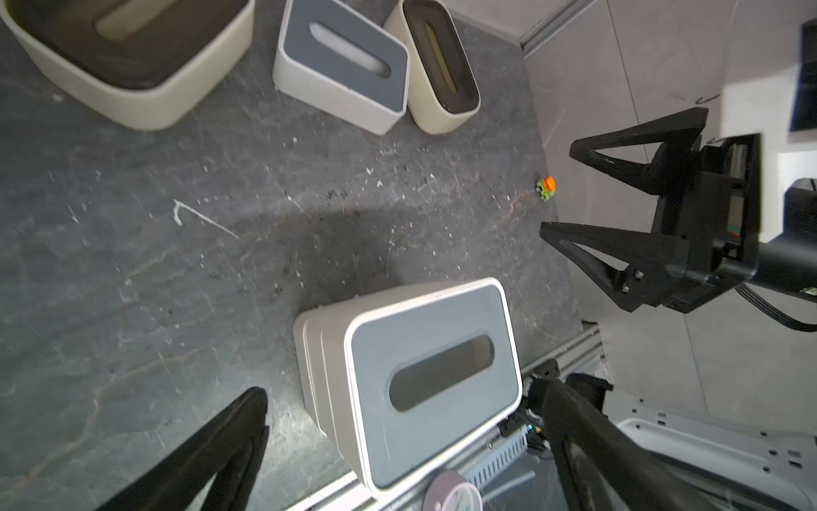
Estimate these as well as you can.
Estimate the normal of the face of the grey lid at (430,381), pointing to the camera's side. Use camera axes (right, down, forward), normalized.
[0.54, -0.16, -0.83]

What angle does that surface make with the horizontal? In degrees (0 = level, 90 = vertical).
1°

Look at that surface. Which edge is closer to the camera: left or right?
the left edge

